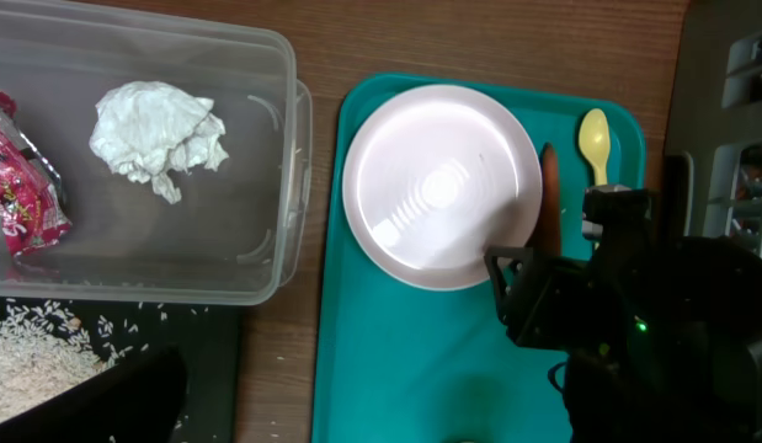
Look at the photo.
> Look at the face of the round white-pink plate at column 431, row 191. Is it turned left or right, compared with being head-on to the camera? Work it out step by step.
Normal (right, down, forward): x=0.13, y=0.03, z=-0.99
Result: right
